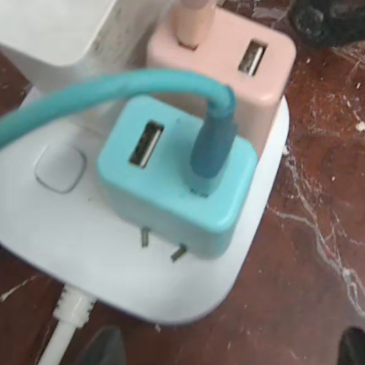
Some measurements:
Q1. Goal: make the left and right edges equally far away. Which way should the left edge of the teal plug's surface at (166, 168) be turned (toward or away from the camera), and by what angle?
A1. Turn it 8° toward the camera.

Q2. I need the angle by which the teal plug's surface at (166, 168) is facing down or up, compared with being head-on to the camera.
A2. 16° up.

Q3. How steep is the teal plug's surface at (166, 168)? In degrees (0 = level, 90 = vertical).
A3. 5°.

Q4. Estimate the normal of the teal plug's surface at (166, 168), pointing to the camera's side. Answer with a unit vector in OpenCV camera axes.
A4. (-0.10, -0.25, -0.96)

